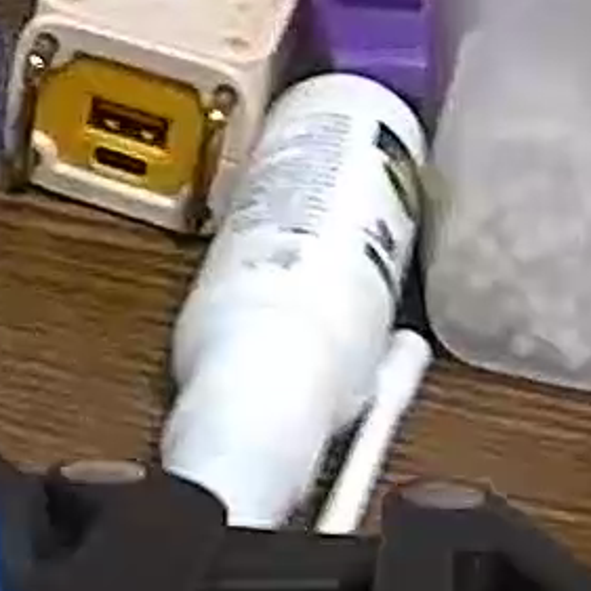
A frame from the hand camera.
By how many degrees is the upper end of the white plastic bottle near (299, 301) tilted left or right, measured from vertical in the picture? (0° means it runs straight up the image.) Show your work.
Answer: Ends: upper (362, 78); lower (225, 521)
Result: right by 17 degrees
